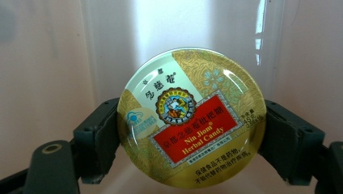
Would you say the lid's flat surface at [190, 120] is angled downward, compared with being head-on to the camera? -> Yes.
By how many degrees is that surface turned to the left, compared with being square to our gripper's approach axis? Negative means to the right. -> 3
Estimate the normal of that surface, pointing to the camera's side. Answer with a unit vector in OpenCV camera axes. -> (-0.04, 0.21, -0.98)
